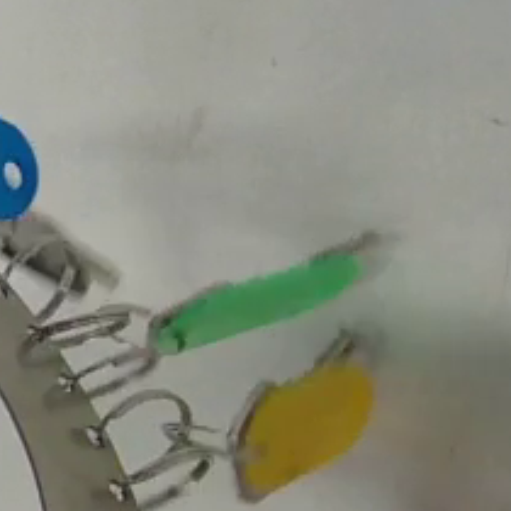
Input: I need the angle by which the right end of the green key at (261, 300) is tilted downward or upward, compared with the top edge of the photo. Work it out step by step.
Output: Ends: right (386, 256); left (150, 340)
Result: 20 degrees up
